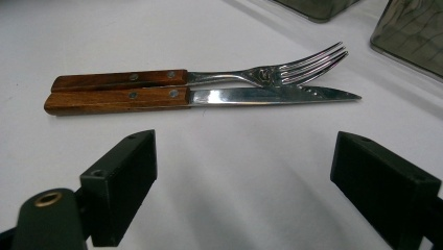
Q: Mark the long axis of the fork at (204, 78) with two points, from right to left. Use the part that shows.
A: (346, 72) and (50, 84)
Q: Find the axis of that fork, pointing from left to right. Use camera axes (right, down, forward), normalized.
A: [1.00, -0.04, -0.02]
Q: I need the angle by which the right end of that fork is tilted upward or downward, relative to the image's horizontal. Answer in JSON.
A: {"direction": "up", "degrees": 2}
